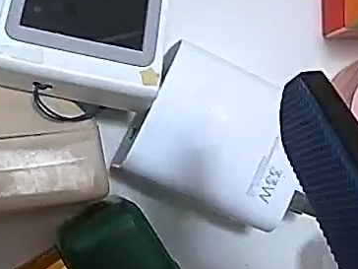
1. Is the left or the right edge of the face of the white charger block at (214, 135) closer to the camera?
the left edge
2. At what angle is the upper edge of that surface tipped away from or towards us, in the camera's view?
0 degrees
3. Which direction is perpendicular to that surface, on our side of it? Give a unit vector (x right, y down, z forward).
(0.25, 0.00, -0.97)
